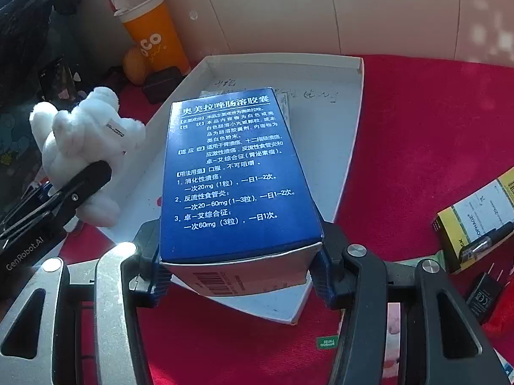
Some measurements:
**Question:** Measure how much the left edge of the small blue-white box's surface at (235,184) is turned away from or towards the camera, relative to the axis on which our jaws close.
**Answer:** Away from the camera by 6 degrees

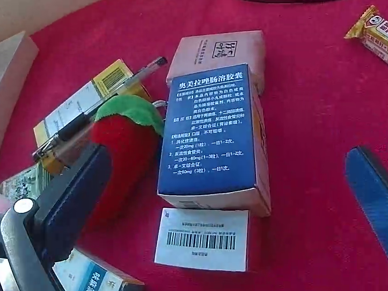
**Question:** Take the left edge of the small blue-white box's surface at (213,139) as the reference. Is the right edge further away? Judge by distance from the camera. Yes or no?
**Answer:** No

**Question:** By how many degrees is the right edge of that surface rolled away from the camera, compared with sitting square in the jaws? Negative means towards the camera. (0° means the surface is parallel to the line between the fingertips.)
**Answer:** -15

